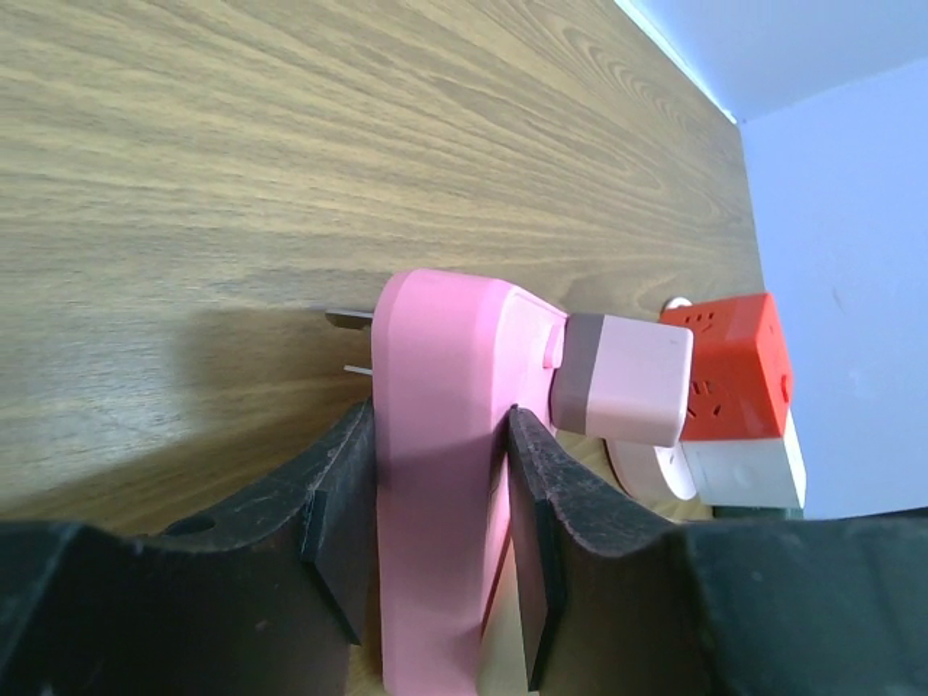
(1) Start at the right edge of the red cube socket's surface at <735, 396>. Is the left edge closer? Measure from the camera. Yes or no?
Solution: No.
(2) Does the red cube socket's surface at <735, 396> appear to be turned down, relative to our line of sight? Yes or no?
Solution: Yes.
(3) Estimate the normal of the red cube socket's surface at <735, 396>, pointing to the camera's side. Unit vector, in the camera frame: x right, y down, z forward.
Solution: x=-0.50, y=0.50, z=-0.70
